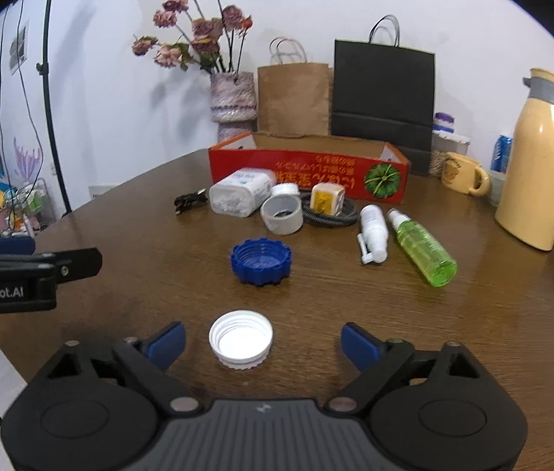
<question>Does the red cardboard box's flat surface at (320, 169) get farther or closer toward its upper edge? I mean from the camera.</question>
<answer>Closer</answer>
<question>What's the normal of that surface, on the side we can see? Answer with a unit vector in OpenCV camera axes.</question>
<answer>(-0.22, 0.50, -0.84)</answer>
